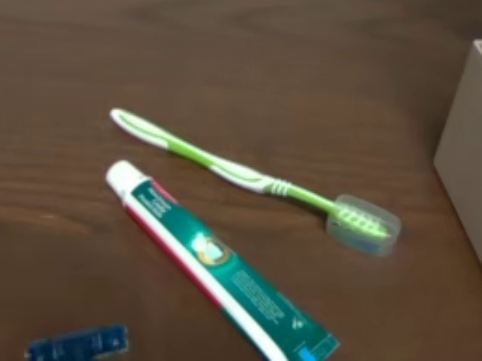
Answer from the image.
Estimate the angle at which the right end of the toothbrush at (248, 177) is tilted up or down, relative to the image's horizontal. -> down by 23 degrees
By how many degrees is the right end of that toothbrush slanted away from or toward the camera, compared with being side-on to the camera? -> toward the camera by 21 degrees
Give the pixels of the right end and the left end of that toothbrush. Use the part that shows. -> (395, 239) and (108, 117)
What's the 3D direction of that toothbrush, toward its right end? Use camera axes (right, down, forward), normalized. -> [0.86, 0.37, -0.35]
